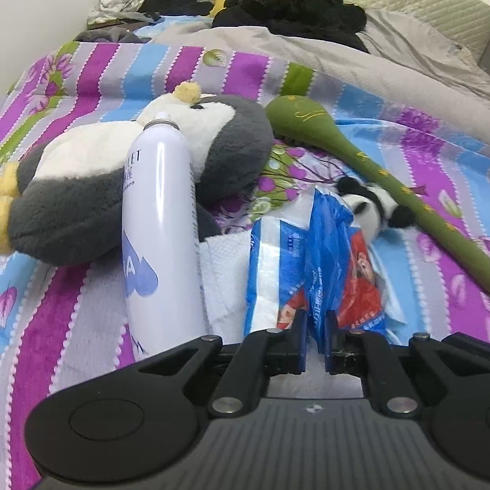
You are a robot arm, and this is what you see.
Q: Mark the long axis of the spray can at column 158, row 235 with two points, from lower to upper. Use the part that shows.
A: column 171, row 357 and column 162, row 112
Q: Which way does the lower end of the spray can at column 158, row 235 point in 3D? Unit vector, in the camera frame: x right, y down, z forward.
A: x=0.13, y=0.96, z=-0.26
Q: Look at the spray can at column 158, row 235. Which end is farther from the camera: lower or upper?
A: upper
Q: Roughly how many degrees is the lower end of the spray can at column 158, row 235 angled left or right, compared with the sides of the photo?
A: 2° right
